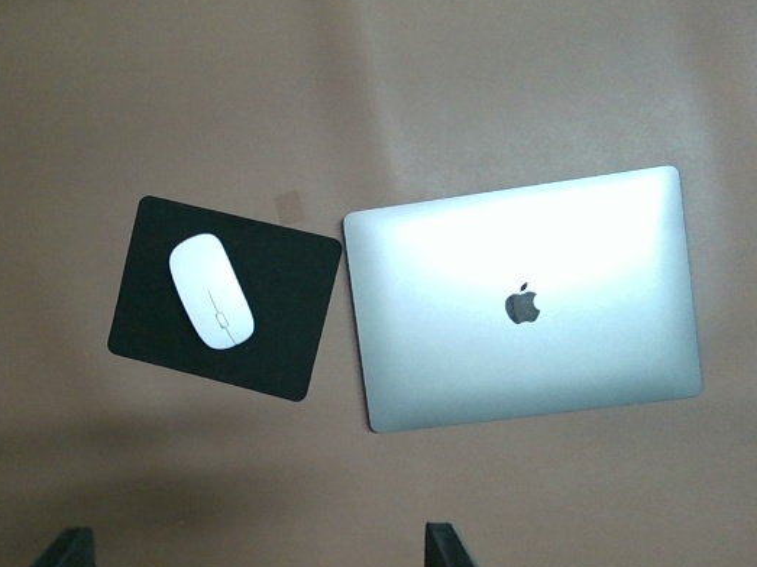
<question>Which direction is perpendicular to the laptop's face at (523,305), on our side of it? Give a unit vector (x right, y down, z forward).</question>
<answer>x=0.03, y=-0.03, z=-1.00</answer>
